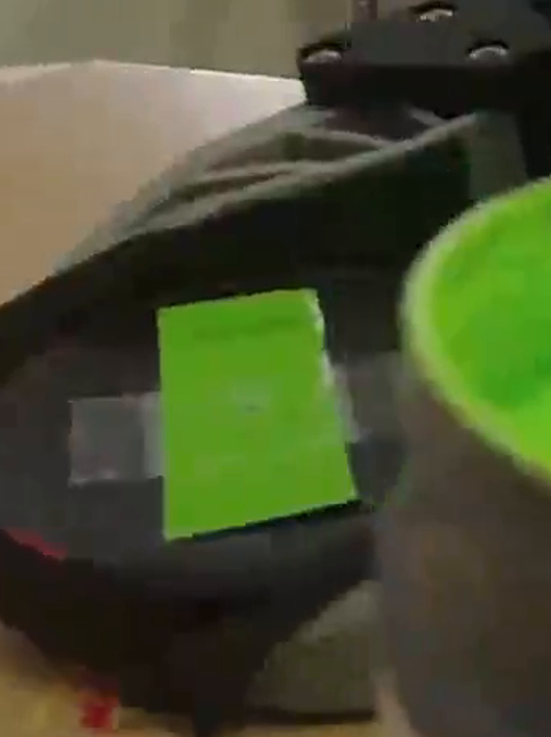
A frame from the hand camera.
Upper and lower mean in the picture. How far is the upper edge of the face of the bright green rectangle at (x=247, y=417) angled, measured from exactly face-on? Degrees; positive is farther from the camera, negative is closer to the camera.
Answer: 58
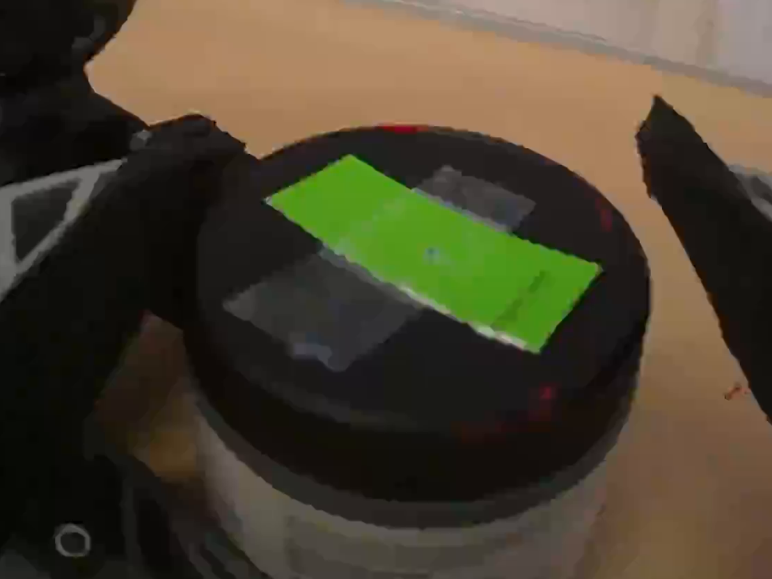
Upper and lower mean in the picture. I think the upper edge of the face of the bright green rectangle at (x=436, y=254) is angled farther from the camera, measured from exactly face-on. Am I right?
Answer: Yes
